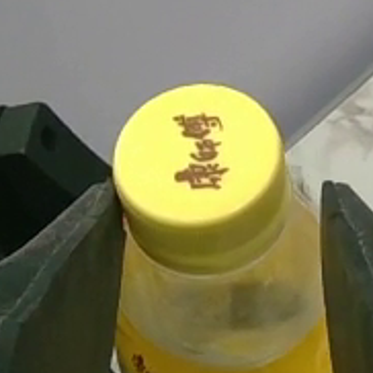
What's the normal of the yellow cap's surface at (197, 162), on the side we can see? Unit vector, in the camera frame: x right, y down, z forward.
[-0.15, -0.49, -0.86]
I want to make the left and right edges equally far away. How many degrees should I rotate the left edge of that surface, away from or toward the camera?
Turn it toward the camera by 9°
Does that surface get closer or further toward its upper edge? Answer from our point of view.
Further
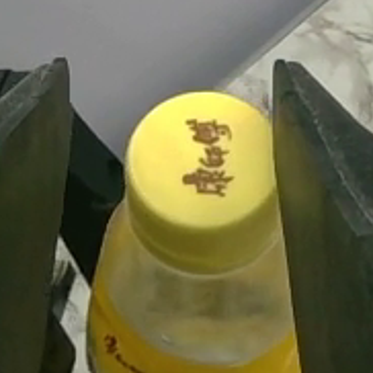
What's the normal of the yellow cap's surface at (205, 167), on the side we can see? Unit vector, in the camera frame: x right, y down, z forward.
[-0.02, -0.46, -0.89]
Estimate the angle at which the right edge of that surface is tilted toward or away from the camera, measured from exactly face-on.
0°
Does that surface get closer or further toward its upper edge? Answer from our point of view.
Further
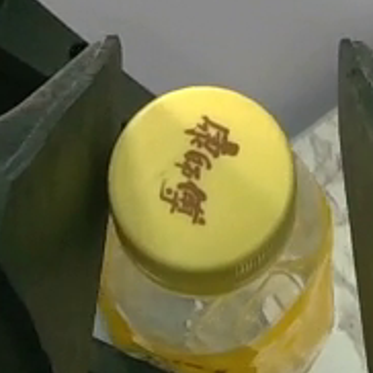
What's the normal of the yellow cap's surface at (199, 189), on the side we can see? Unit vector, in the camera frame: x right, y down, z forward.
[-0.04, -0.24, -0.97]
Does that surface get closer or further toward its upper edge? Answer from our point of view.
Further
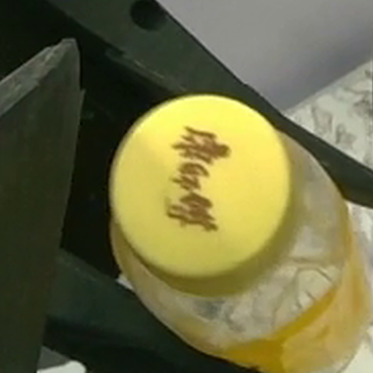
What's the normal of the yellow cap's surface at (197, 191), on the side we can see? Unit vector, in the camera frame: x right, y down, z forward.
[-0.17, -0.22, -0.96]
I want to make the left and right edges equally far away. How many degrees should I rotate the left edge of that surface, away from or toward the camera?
Turn it toward the camera by 9°
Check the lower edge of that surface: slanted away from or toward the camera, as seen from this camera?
Toward
